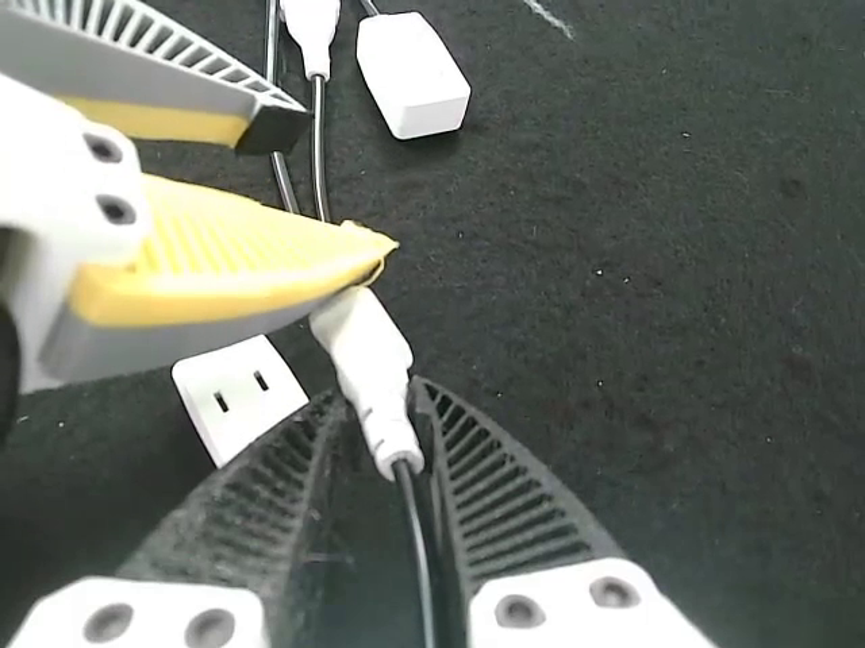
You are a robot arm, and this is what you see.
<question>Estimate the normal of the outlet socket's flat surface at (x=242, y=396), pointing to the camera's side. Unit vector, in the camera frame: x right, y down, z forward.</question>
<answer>(0.20, -0.47, -0.86)</answer>
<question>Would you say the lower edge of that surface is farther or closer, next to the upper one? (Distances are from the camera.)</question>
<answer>Closer.</answer>
